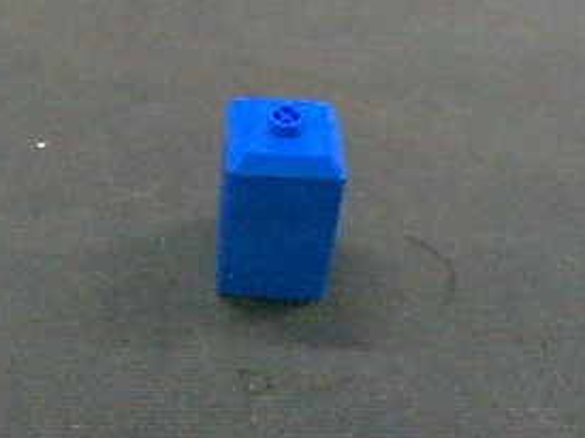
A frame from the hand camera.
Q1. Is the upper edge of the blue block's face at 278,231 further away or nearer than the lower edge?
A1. nearer

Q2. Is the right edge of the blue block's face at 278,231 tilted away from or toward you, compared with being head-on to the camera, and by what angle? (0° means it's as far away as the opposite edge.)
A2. away by 3 degrees

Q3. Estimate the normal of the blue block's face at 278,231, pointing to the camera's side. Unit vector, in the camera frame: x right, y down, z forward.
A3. (0.05, 0.70, -0.72)

